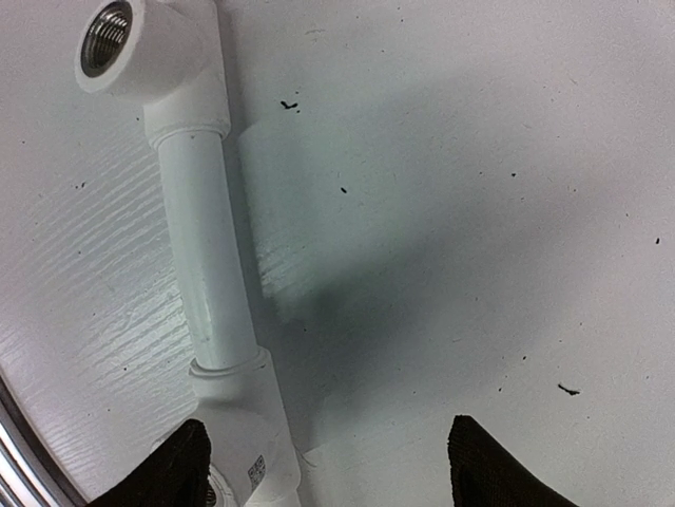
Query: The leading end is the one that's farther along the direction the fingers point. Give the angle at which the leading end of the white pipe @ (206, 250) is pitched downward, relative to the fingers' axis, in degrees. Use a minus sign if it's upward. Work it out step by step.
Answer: Ends: upper (190, 131); lower (231, 367)
Axis, lower to upper (right, down, forward): x=-0.17, y=-0.98, z=-0.07
Fingers: x=-0.02, y=-0.44, z=0.90
Result: -68
